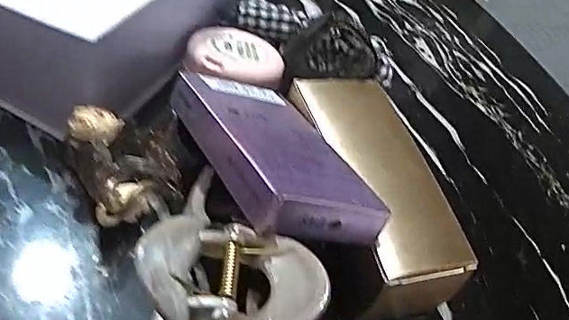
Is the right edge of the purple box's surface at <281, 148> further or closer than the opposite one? Further
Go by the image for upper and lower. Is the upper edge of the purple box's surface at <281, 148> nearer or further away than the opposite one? Further away
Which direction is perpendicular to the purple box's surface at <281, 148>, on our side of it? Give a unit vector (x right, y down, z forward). [0.41, -0.84, -0.36]
